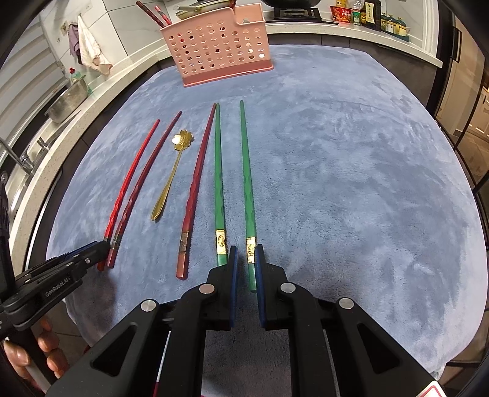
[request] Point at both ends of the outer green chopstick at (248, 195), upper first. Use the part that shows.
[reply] (242, 100) and (253, 291)
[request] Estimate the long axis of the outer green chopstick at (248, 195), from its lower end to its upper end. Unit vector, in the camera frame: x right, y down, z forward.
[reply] x=-0.04, y=-0.85, z=0.53
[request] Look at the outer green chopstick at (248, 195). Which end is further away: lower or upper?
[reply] the upper end
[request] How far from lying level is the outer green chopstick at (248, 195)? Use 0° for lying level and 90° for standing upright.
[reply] 0 deg
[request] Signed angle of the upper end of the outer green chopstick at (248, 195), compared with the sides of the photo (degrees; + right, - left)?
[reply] -3
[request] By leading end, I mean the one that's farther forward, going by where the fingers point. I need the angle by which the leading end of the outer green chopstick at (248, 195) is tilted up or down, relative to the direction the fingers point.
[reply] 45 deg up
